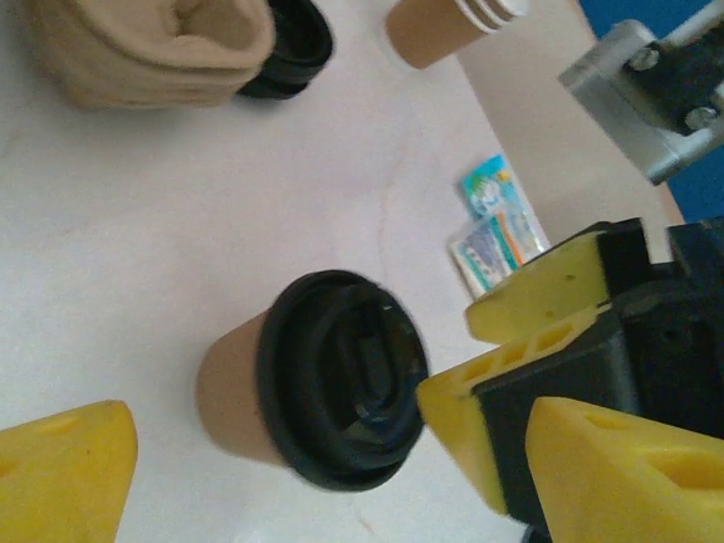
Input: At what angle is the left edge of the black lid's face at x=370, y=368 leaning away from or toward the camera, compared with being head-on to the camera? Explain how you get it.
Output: Normal (right, down, forward): (0.65, -0.19, -0.74)
Result: 41° toward
